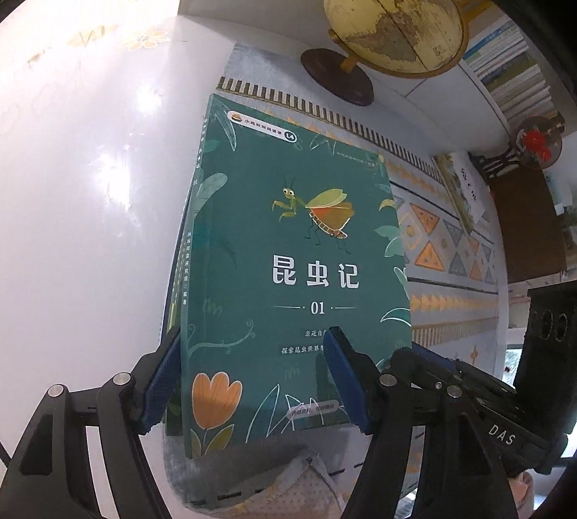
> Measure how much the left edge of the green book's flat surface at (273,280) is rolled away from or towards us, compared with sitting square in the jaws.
Towards us by 21 deg
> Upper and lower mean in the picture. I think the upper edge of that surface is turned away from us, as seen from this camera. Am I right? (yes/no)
Yes
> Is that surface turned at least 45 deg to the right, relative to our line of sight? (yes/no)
No
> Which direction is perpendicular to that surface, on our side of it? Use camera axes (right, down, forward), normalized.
[0.48, -0.26, -0.84]
